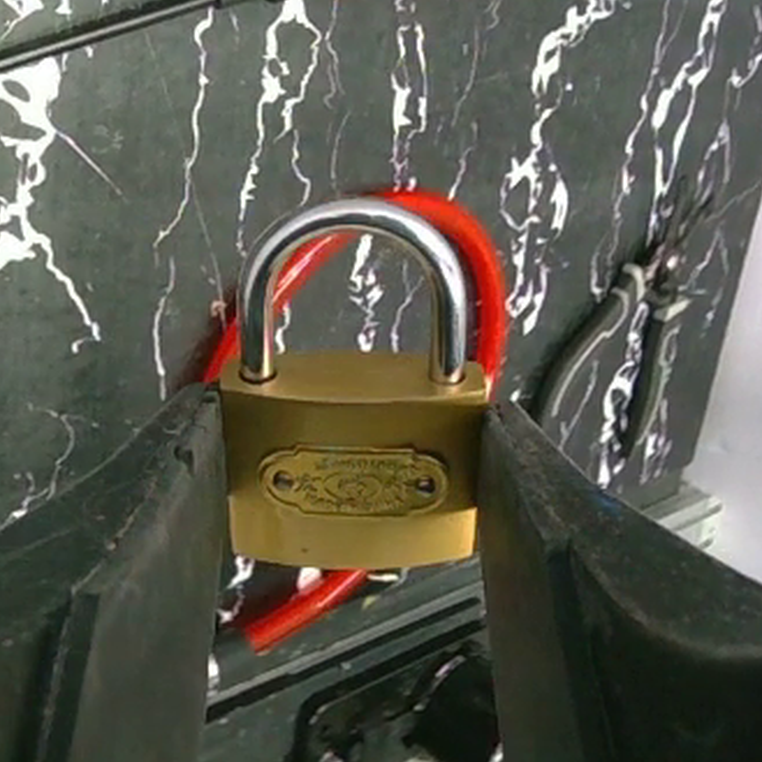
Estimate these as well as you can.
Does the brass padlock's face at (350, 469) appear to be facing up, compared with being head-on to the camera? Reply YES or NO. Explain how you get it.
Normal (right, down, forward): (0.00, 0.40, -0.92)
Result: NO
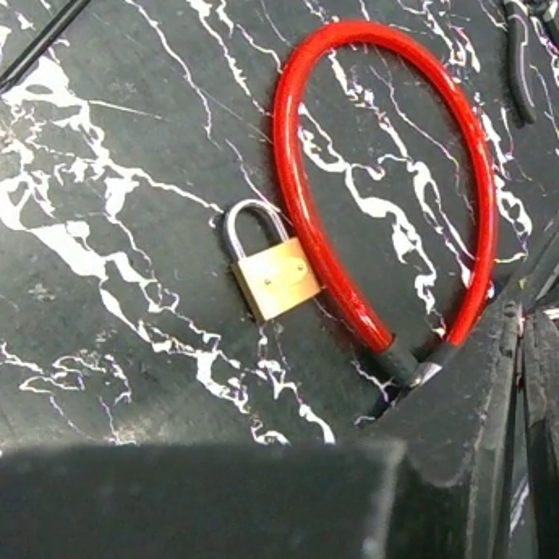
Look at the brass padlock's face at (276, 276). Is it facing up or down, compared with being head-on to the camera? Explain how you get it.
Normal (right, down, forward): (0.51, -0.13, -0.85)
Result: up
